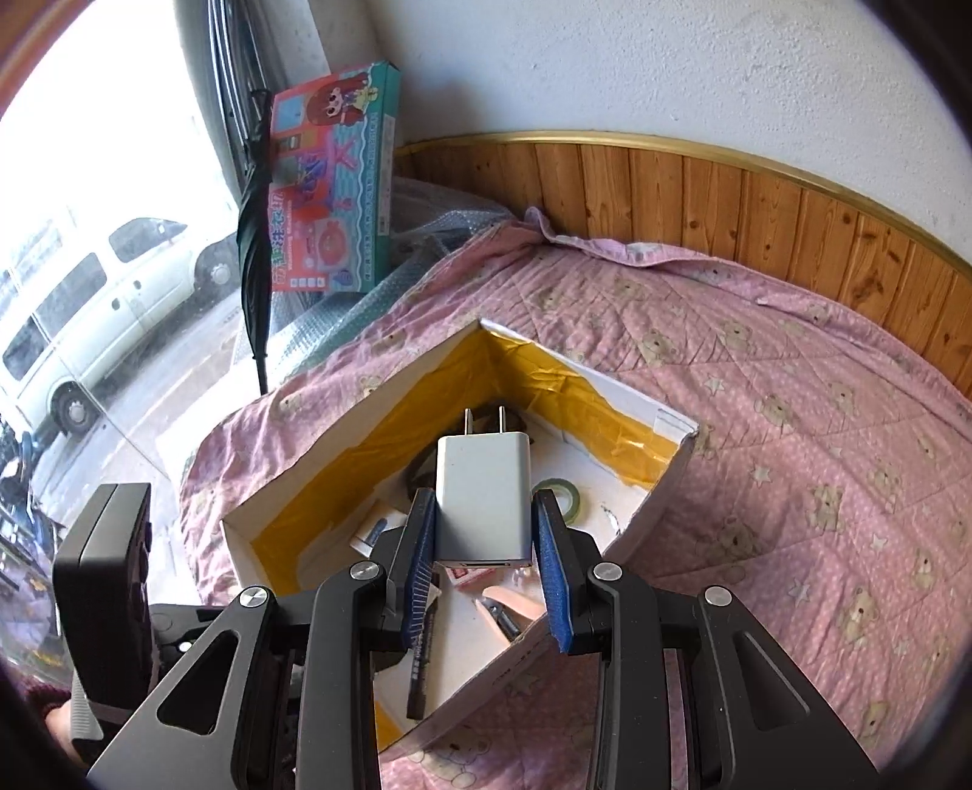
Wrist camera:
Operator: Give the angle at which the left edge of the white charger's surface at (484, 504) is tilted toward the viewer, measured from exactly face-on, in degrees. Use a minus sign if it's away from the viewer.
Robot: -8
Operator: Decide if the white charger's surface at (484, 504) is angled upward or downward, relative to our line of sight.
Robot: Upward
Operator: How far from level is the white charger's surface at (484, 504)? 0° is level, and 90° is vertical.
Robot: 13 degrees
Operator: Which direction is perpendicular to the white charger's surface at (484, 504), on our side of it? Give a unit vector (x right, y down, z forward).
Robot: [-0.13, -0.48, -0.87]
